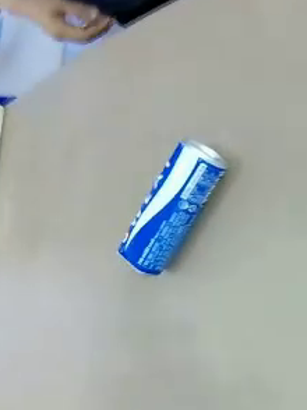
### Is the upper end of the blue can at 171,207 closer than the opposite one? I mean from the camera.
Yes.

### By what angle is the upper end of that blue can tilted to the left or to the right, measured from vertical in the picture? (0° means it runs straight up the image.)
29 degrees right.

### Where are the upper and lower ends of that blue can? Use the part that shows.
206,146 and 137,269

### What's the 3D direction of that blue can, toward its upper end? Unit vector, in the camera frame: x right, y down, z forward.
(0.46, -0.84, -0.30)

